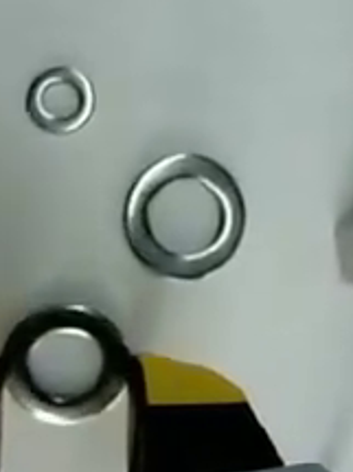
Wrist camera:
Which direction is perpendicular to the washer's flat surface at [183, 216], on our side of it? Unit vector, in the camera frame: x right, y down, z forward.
(0.25, 0.03, -0.97)
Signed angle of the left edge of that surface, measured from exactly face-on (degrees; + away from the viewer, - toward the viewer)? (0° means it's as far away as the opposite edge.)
-15
